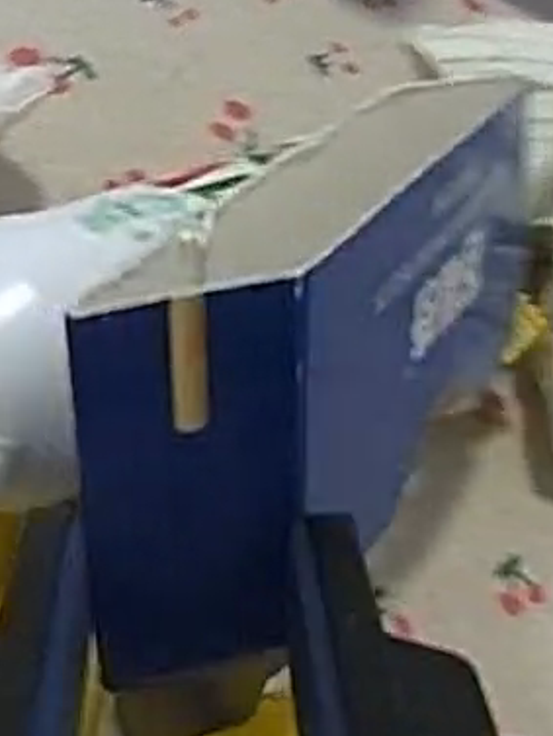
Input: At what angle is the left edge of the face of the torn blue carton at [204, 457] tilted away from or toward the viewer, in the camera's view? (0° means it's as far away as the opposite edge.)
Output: 13° toward the viewer
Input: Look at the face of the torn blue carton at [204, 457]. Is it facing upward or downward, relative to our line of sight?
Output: downward
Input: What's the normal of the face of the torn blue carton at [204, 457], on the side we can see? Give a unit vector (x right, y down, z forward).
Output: (0.25, 0.41, -0.88)
